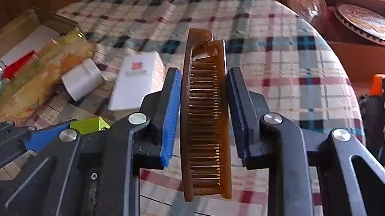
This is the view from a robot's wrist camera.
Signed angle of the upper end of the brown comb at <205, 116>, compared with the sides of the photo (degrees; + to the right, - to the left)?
-1
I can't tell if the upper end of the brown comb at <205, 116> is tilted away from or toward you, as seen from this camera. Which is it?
away
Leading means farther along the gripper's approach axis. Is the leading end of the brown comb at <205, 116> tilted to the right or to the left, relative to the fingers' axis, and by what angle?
1° left
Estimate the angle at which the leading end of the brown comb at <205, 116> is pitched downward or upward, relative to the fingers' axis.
33° up
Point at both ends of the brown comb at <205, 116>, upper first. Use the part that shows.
<203, 28> and <207, 201>
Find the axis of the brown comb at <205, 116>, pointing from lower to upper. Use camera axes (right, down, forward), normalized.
x=0.01, y=-0.95, z=0.32
